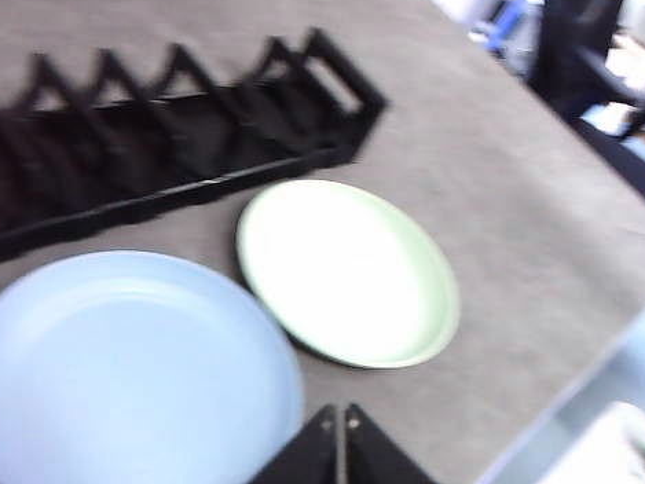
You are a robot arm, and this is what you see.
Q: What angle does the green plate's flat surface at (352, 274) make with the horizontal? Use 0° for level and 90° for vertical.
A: 1 degree.
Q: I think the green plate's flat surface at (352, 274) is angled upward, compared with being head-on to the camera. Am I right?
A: Yes.
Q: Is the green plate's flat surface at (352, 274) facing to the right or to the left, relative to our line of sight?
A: To the right.
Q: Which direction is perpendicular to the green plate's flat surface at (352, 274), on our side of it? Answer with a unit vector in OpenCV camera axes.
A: x=0.40, y=-0.64, z=-0.66
